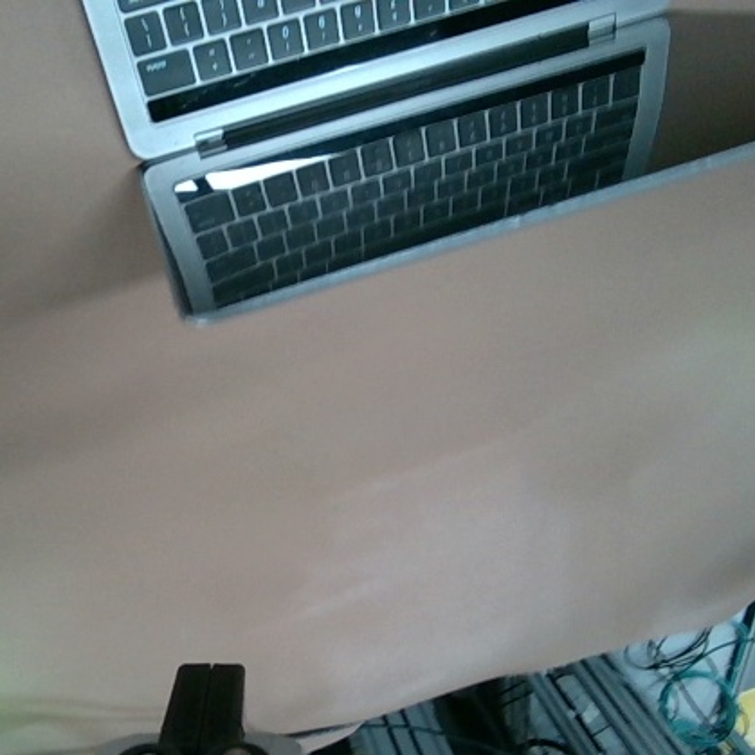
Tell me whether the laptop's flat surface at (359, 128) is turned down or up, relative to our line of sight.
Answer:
down
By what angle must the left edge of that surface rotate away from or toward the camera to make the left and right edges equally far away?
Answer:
turn it 20 degrees away from the camera
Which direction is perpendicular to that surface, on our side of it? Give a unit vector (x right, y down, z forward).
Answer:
[0.36, 0.46, -0.82]
